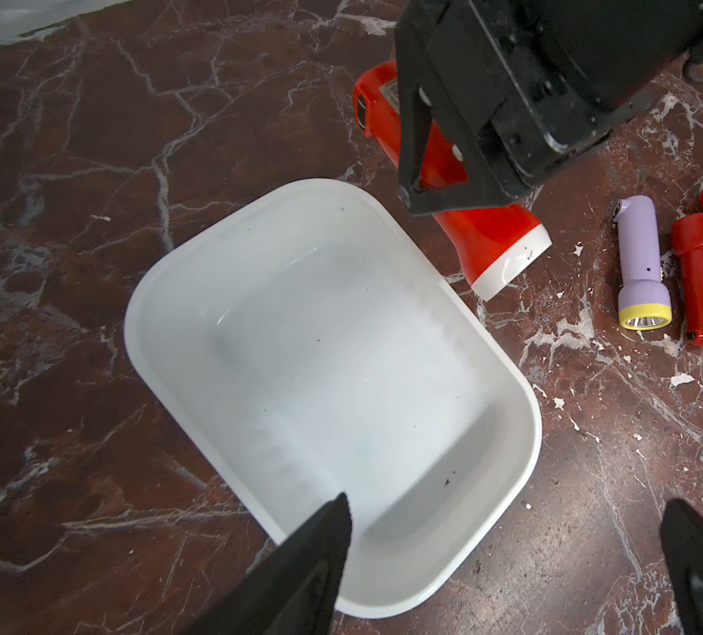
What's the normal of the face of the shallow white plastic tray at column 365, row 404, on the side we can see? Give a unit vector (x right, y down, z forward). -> (-0.15, -0.22, -0.96)
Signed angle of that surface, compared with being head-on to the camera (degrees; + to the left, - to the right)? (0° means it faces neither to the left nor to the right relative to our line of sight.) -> 7
